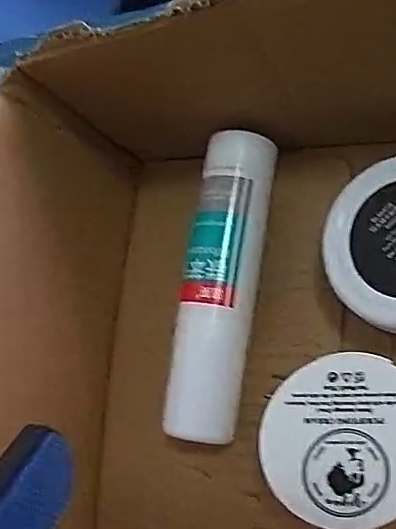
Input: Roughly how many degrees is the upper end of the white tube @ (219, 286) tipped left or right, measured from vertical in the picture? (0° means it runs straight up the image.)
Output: Right by 10°
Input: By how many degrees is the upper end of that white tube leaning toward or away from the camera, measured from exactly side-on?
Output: Away from the camera by 8°
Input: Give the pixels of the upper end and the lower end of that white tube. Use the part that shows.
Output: (250, 132) and (193, 441)
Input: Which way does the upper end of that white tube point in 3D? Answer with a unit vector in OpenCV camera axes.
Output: (0.19, -0.97, 0.15)
